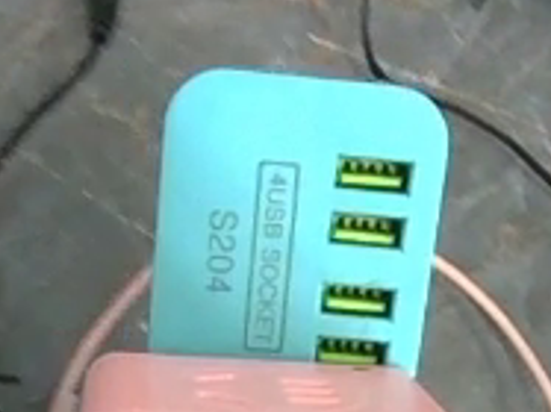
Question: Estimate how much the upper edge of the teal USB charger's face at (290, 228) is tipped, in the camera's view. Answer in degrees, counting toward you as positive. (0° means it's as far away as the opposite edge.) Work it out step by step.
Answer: Normal (right, down, forward): (0.07, 0.03, -1.00)
Result: 3

